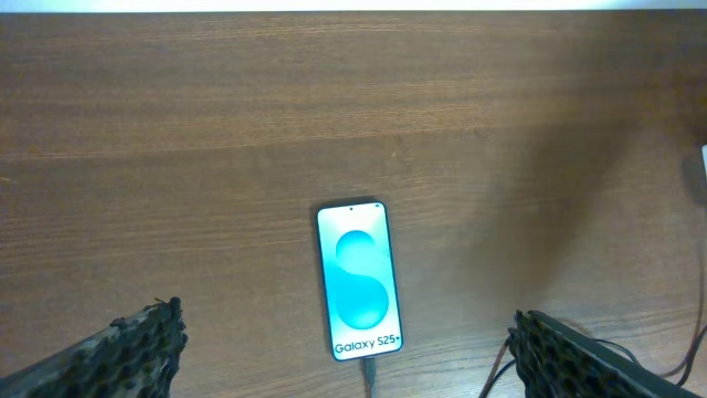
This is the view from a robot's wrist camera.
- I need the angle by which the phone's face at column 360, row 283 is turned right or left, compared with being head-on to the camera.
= 10 deg right
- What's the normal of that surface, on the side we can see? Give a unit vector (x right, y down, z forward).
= (0.15, -0.08, -0.98)
